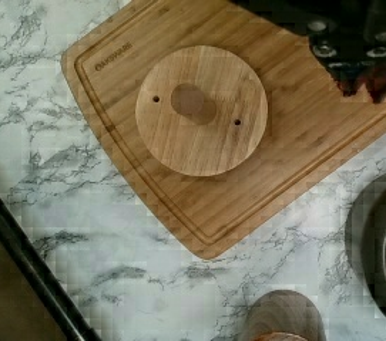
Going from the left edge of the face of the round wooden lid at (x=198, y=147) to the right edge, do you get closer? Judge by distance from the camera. Yes.
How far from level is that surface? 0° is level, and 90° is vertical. 1°.
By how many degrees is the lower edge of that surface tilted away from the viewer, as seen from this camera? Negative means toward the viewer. -5
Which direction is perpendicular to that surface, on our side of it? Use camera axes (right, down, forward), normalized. (-0.23, -0.03, -0.97)
